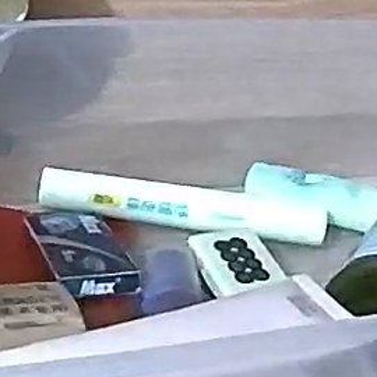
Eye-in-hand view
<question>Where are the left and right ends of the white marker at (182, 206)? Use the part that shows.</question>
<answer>(39, 184) and (325, 228)</answer>
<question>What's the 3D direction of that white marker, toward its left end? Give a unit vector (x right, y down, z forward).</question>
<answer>[-0.98, -0.15, -0.11]</answer>
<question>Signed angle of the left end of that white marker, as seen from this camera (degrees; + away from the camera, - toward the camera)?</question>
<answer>-6</answer>
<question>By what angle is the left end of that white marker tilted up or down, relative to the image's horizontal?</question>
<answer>Up by 9 degrees.</answer>
